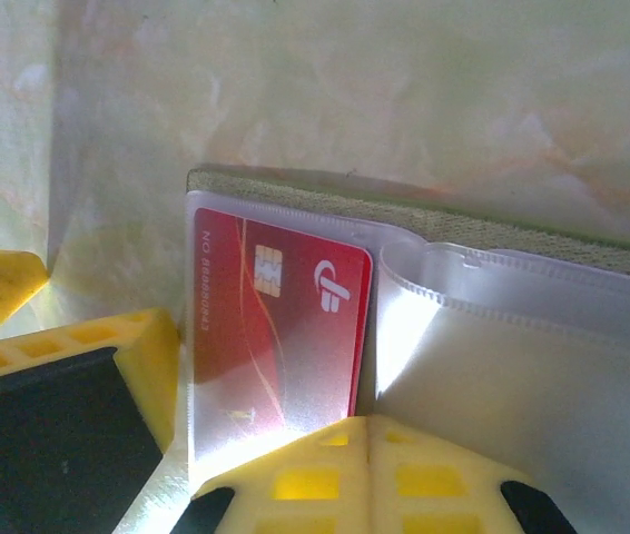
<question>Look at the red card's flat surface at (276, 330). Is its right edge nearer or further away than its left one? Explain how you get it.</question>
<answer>Normal (right, down, forward): [-0.64, 0.16, -0.75]
Result: nearer</answer>
